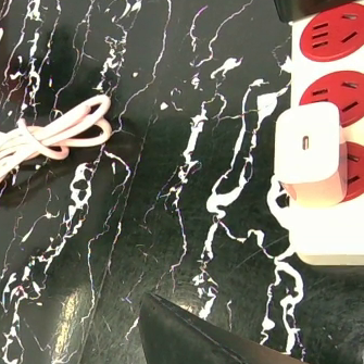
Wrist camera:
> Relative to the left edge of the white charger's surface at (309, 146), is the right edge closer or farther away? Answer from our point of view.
Closer
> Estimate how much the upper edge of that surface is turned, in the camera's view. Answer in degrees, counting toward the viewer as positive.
-22
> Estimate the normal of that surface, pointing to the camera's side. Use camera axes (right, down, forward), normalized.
x=-0.34, y=-0.32, z=-0.88
